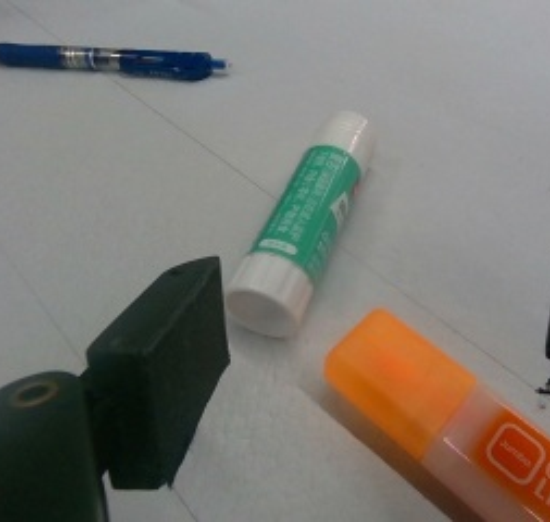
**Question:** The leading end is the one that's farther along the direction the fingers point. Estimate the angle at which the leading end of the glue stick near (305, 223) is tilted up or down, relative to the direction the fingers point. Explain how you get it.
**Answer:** Ends: upper (357, 114); lower (253, 331)
Axis, lower to upper (right, down, forward): (0.37, -0.75, 0.55)
Fingers: (0.13, -0.31, 0.94)
Result: Up by 34°.

